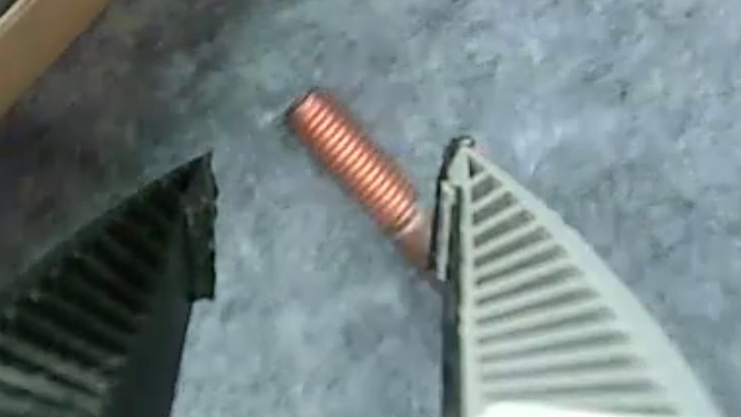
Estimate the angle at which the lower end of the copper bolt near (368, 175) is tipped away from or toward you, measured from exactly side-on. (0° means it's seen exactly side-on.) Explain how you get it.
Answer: Ends: lower (440, 254); upper (299, 99)
Axis, upper to lower (right, down, forward): x=0.67, y=0.73, z=0.17
Result: away by 8°
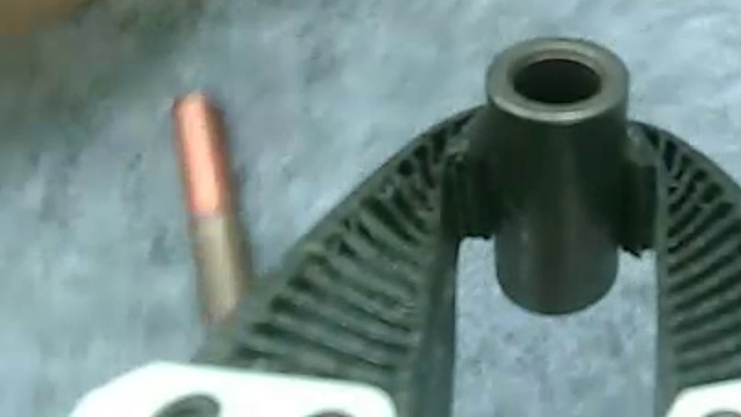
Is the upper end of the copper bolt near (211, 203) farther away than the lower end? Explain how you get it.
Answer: Ends: upper (191, 93); lower (232, 317)
Axis, lower to upper (right, down, forward): x=-0.27, y=-0.93, z=0.24
Result: yes
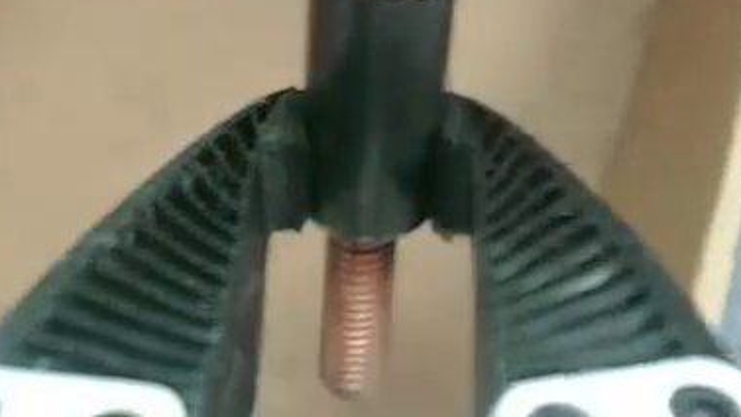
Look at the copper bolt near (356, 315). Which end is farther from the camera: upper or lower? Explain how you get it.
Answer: Ends: lower (350, 398); upper (362, 238)
Axis, upper to lower (right, down, forward): x=-0.06, y=0.82, z=0.58
Result: lower
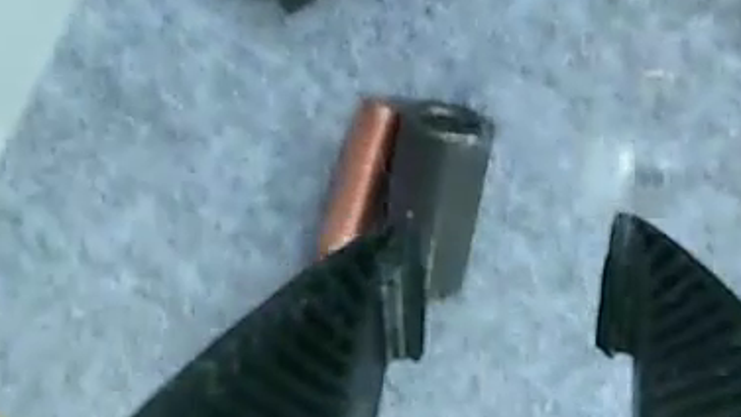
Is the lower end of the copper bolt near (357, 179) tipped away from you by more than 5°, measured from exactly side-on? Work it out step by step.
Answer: Ends: lower (333, 260); upper (381, 100)
Axis, upper to lower (right, down, forward): x=-0.27, y=0.90, z=0.36
Result: yes
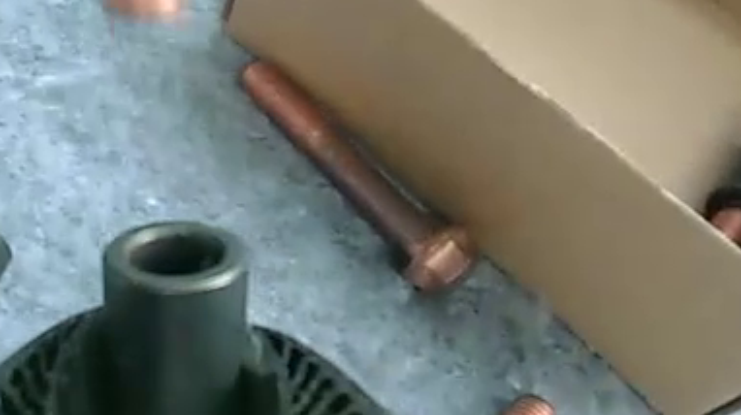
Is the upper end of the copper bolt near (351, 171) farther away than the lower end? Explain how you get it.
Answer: Ends: upper (247, 66); lower (458, 280)
Axis, lower to upper (right, down, forward): x=-0.66, y=-0.69, z=0.29
Result: yes
